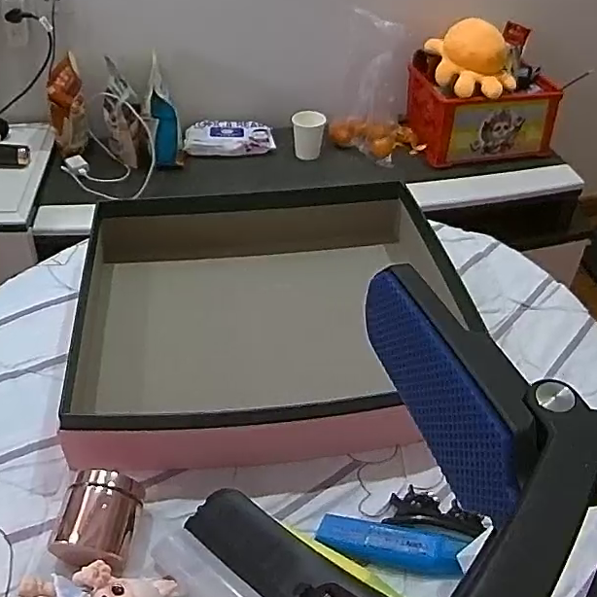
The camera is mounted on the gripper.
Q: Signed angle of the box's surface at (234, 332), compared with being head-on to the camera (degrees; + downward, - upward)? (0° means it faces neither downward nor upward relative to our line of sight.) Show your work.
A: Normal (right, down, forward): [0.08, -0.72, -0.69]
Result: -43
